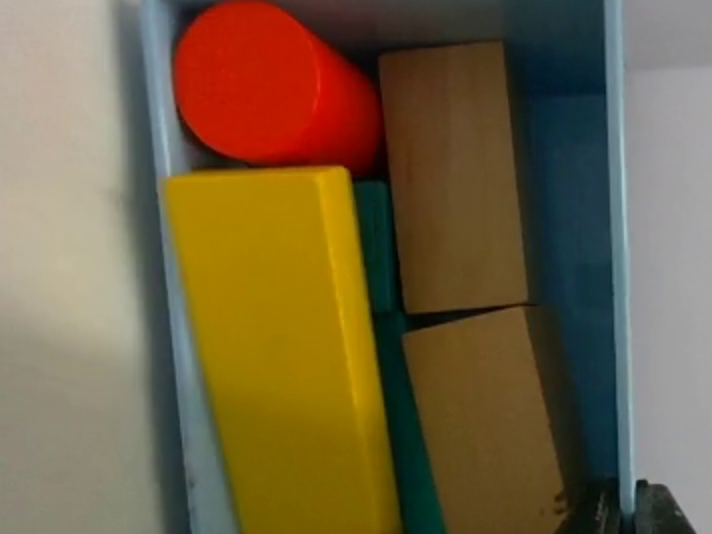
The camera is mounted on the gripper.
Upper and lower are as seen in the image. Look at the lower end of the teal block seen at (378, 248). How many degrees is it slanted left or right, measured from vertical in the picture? Right by 7 degrees
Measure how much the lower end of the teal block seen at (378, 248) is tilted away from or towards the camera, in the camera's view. Towards by 4 degrees
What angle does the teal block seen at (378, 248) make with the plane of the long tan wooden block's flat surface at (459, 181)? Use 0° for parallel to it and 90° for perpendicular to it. 5 degrees
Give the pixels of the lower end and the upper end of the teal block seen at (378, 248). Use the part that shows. (385, 314) and (370, 180)
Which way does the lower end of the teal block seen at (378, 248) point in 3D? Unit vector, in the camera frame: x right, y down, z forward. x=0.09, y=0.99, z=-0.04
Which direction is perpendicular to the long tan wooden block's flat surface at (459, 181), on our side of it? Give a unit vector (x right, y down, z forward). x=-0.33, y=-0.09, z=-0.94
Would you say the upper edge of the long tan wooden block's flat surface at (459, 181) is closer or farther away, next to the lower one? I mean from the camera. Farther away
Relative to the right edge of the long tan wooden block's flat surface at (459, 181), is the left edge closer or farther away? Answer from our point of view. Farther away
